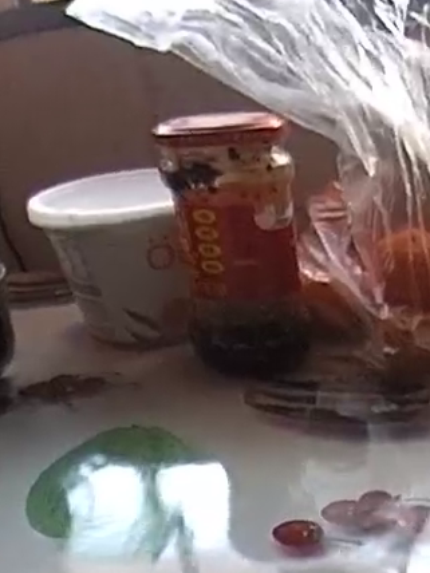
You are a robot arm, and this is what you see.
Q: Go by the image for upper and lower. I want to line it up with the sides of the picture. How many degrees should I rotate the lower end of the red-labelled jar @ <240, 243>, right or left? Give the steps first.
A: Ends: lower <256, 375>; upper <218, 113>
Result: Turn it left by 8 degrees.
